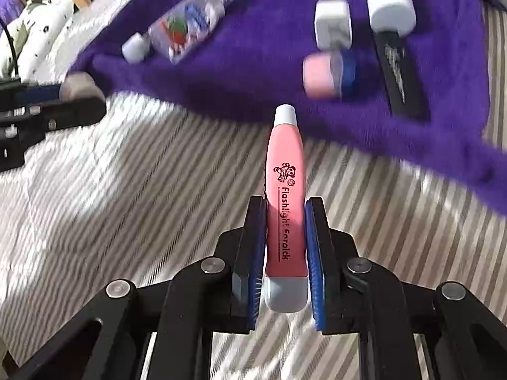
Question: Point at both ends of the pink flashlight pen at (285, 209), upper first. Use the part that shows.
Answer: (284, 104) and (287, 313)

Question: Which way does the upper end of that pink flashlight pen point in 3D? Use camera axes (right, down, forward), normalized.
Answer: x=0.03, y=-0.94, z=0.35

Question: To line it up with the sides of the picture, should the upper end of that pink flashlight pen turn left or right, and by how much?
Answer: Turn it right by 1°

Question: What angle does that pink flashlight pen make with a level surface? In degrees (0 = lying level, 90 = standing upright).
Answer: 1°

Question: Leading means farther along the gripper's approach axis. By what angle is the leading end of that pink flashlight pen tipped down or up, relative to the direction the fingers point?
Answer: Up by 43°

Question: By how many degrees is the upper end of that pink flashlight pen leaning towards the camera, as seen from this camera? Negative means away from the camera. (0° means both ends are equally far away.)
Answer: -19

